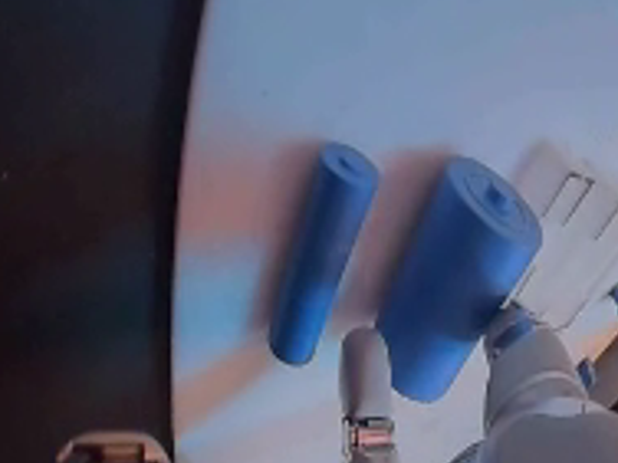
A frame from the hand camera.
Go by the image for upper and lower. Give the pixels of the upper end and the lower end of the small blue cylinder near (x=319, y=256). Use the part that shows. (x=356, y=151) and (x=286, y=362)
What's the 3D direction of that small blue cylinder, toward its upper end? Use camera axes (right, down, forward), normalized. x=0.30, y=-0.79, z=-0.54
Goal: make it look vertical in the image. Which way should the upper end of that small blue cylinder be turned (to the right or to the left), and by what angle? Turn it left by 18°
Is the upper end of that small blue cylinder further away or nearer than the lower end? Nearer
